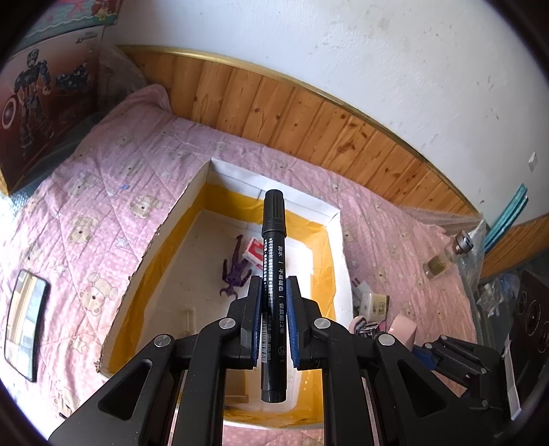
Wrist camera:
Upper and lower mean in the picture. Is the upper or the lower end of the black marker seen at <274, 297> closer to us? Lower
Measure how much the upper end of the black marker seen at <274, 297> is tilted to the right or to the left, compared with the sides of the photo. 0°
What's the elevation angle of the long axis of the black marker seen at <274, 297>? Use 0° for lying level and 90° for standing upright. 11°
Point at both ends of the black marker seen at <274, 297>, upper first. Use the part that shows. <273, 189> and <274, 403>
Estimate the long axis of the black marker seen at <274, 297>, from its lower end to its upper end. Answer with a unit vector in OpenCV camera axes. (-0.01, -0.87, 0.50)
